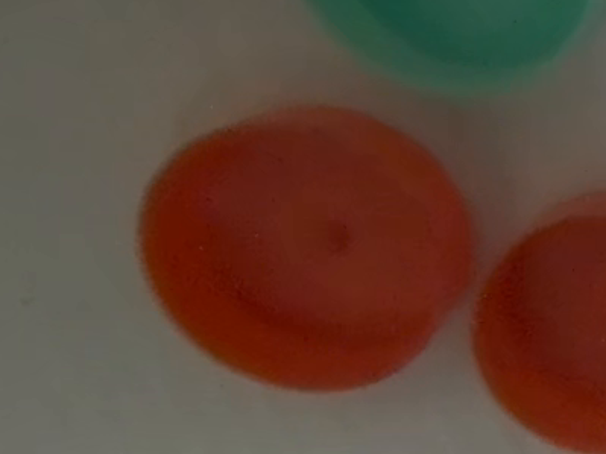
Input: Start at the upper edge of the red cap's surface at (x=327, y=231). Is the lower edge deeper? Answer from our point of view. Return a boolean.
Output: True
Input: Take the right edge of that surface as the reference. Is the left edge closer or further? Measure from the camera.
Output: Further
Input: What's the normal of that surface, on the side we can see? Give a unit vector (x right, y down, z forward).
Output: x=-0.43, y=0.36, z=-0.83
